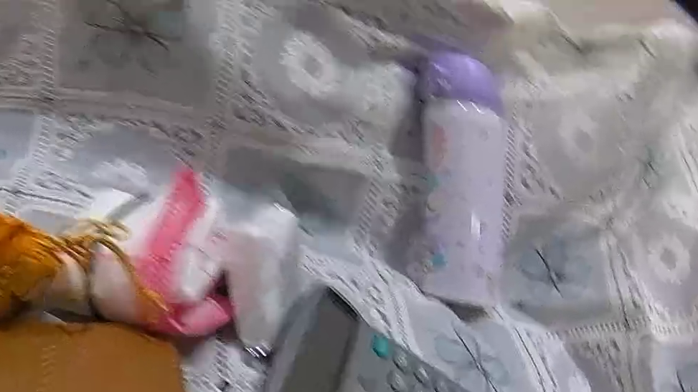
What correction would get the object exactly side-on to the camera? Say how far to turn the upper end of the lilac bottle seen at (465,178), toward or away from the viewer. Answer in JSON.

{"turn": "toward", "degrees": 7}

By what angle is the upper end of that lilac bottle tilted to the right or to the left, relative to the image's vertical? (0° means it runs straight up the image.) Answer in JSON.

{"direction": "right", "degrees": 1}

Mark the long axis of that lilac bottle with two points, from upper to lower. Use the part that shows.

(461,52) and (456,304)

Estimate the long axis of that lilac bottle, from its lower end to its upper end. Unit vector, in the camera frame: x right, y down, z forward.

[0.07, -1.00, 0.06]

